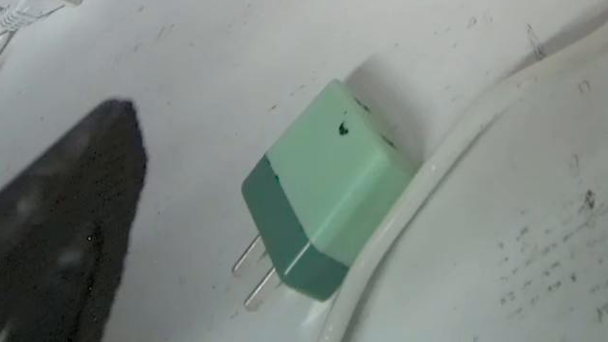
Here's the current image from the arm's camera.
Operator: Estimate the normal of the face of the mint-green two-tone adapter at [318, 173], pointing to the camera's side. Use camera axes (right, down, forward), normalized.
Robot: (-0.57, -0.32, -0.76)
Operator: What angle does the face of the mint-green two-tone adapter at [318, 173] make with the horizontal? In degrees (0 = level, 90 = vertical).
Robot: 2 degrees
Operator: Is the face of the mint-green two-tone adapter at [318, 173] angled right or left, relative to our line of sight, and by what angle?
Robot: 36 degrees left
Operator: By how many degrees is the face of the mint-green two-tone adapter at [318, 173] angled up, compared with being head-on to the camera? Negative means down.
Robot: 22
